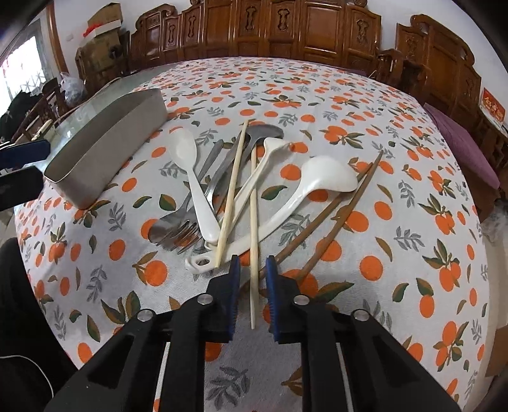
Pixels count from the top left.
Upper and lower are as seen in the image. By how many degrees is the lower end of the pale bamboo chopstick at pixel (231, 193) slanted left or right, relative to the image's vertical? 10° left
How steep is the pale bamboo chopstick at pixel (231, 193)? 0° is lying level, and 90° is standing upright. 2°
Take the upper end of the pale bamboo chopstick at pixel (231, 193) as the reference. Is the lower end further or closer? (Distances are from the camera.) closer
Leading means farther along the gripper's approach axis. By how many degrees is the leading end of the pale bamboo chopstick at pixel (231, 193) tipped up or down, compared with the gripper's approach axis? 40° up
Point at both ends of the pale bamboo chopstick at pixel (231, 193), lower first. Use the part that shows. (218, 267) and (246, 119)
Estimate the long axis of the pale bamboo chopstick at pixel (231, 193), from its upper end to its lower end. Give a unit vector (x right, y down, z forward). (-0.07, 0.79, -0.61)
